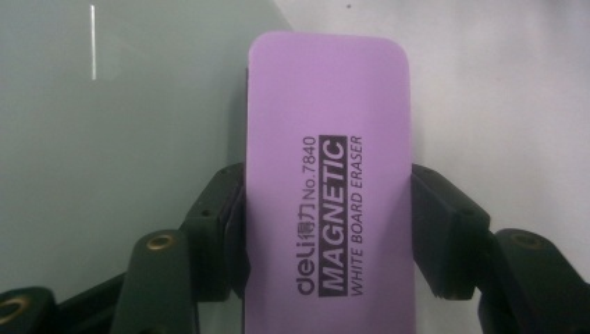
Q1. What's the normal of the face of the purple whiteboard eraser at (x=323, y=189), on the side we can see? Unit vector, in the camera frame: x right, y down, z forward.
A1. (0.07, -0.09, -0.99)

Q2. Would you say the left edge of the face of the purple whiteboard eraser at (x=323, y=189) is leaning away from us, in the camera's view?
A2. No

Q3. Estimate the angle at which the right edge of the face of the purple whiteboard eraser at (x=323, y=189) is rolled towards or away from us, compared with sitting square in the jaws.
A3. 4° away

